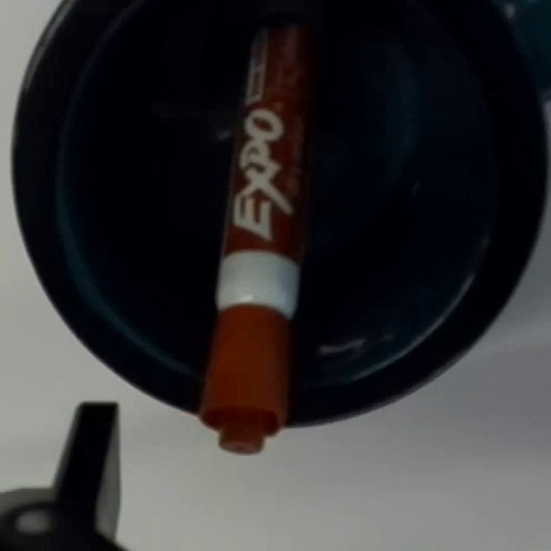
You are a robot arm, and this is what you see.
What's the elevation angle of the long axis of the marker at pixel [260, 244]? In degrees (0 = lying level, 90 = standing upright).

46°

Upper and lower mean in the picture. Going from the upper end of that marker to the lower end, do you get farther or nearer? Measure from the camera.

Nearer

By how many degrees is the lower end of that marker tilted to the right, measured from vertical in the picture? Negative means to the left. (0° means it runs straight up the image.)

-6

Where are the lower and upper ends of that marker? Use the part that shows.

[239, 453] and [283, 23]

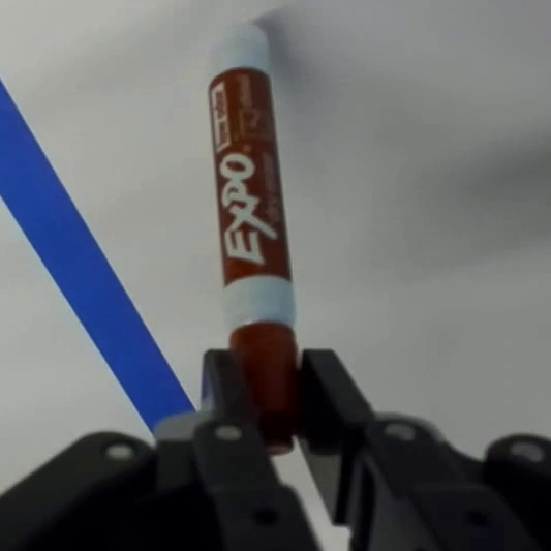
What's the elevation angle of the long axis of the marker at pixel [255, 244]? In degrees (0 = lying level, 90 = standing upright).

60°

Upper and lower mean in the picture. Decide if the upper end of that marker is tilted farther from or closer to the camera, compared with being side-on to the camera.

Farther

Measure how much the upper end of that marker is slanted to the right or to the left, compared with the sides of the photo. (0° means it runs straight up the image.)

Left by 6°

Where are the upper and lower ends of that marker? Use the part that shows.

[232, 26] and [276, 453]

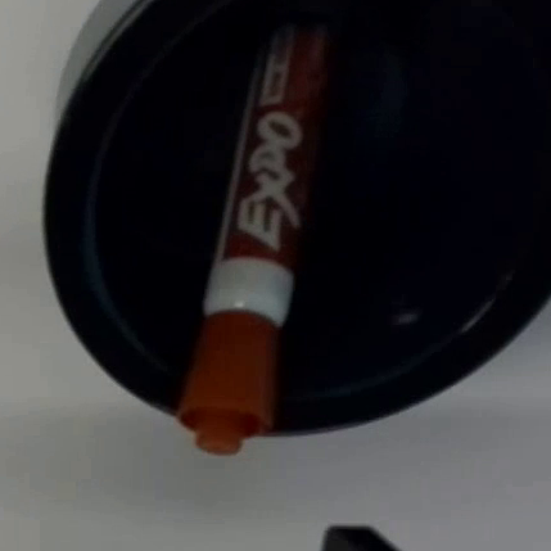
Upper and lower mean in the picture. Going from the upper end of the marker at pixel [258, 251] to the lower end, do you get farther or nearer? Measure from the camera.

Nearer

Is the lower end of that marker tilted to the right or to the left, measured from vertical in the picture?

Left

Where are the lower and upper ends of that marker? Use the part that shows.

[219, 454] and [302, 25]

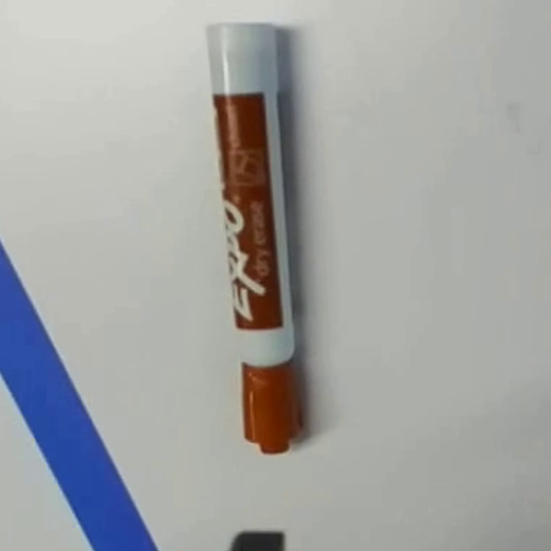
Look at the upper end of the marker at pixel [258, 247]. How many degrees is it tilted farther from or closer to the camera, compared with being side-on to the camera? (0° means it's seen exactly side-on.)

Closer by 12°

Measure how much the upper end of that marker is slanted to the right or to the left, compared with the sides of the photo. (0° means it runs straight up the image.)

Left by 5°

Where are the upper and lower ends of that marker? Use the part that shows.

[239, 24] and [275, 453]

